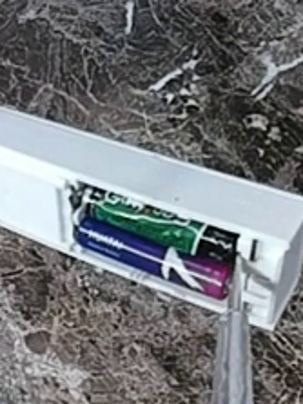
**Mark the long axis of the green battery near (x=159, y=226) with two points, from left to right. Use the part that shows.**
(x=84, y=198) and (x=236, y=252)

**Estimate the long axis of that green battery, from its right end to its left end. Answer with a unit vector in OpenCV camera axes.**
(-0.88, -0.30, 0.38)

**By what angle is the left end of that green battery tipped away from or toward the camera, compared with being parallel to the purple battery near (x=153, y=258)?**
0 deg

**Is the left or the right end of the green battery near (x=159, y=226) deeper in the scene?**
the left end

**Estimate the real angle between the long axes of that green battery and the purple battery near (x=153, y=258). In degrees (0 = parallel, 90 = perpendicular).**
1 deg

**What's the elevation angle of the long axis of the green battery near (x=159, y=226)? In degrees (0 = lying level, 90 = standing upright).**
4 deg

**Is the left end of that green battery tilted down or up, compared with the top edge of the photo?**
up

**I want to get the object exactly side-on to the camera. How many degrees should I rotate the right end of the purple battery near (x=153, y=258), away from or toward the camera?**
turn it away from the camera by 21 deg

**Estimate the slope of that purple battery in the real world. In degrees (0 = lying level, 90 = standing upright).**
4 deg

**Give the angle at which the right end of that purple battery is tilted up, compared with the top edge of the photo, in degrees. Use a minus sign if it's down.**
-21

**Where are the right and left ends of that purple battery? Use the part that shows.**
(x=229, y=286) and (x=77, y=227)

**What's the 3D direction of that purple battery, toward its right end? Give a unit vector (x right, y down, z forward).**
(0.87, 0.31, -0.38)

